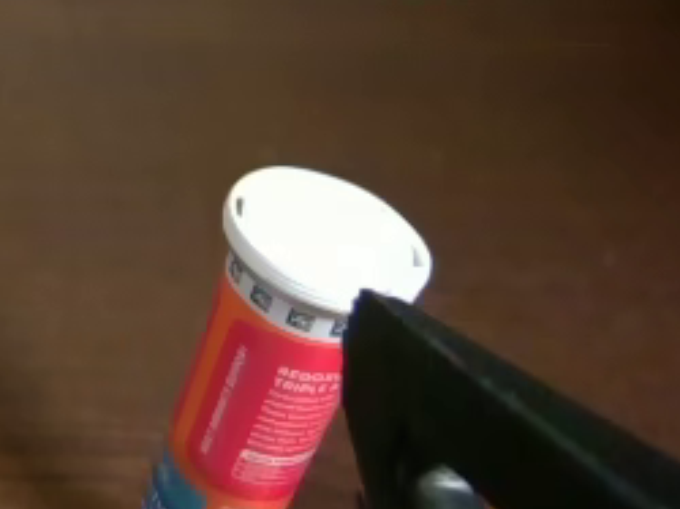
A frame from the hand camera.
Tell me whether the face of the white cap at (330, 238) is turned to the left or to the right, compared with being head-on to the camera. right
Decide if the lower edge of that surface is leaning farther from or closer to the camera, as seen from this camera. closer
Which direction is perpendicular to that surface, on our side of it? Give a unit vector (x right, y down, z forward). [0.38, -0.70, -0.60]
